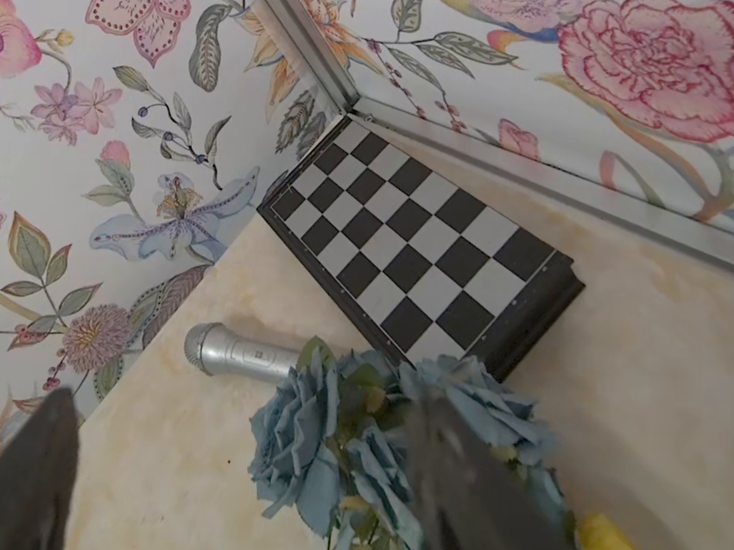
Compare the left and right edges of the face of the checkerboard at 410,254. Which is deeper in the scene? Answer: The left edge.
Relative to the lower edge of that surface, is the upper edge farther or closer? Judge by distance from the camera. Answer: Farther.
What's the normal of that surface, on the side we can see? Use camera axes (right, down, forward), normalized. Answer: [-0.44, -0.48, -0.76]
